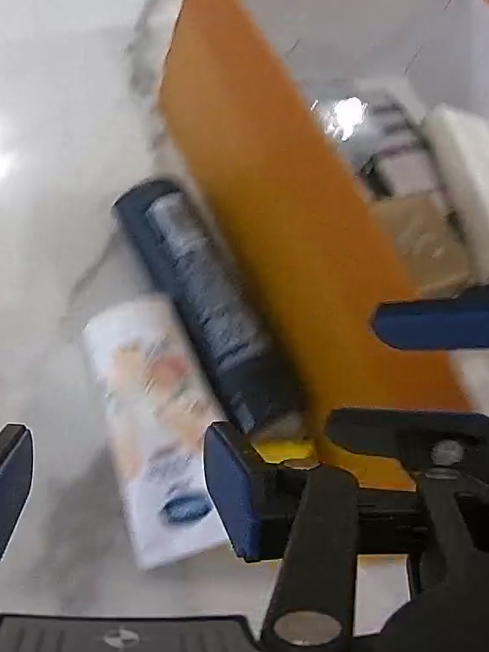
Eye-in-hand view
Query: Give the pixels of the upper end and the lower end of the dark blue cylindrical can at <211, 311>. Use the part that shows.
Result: <140, 184> and <280, 440>
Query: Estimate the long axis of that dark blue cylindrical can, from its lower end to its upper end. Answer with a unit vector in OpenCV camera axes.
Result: [-0.48, -0.85, 0.23]
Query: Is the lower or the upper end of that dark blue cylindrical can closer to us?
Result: The lower end
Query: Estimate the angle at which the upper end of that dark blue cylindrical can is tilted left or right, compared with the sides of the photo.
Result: Left by 29 degrees
